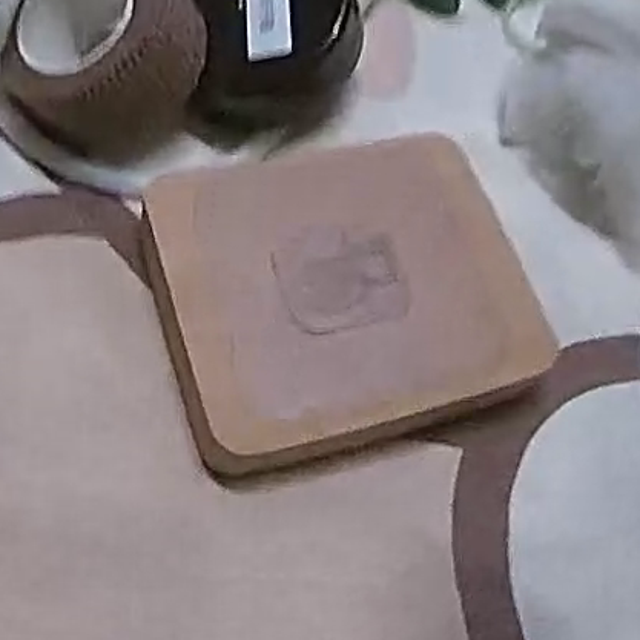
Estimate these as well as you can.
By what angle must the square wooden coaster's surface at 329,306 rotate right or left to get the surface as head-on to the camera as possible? turn it 16 degrees left
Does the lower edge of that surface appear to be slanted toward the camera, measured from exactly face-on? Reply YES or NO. YES
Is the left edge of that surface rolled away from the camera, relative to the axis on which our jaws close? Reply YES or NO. NO
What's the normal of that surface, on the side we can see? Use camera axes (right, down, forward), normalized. [0.24, -0.42, -0.88]
